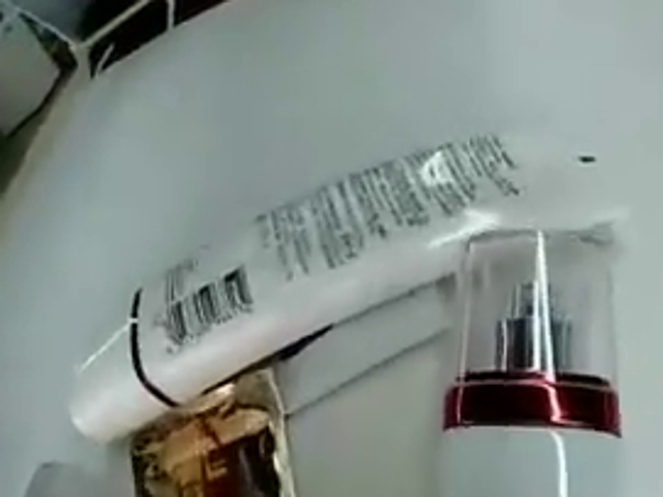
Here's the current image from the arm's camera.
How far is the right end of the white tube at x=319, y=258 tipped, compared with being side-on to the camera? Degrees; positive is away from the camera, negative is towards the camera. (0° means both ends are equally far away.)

-2

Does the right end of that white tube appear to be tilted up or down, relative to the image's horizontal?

up

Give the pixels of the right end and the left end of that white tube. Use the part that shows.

x=597, y=153 and x=71, y=417

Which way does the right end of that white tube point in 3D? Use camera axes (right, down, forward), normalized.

(0.91, -0.42, 0.00)

